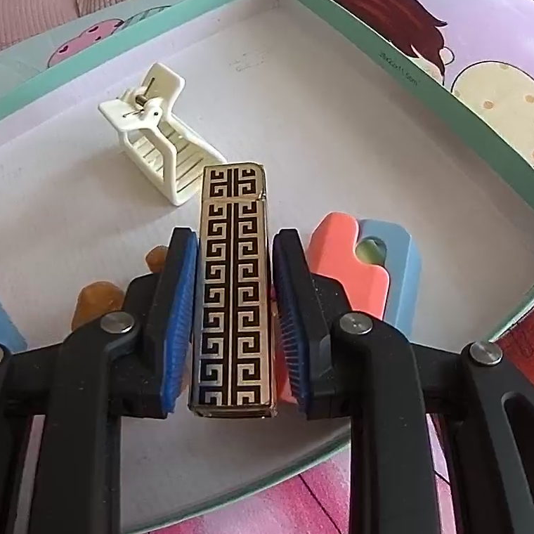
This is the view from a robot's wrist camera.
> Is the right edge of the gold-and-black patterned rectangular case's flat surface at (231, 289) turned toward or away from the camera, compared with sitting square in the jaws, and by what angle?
1 degree toward
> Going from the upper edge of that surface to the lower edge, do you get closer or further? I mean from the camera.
closer
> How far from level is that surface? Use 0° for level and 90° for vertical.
12 degrees
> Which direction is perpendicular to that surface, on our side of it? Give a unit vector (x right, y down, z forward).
(0.05, -0.48, -0.88)
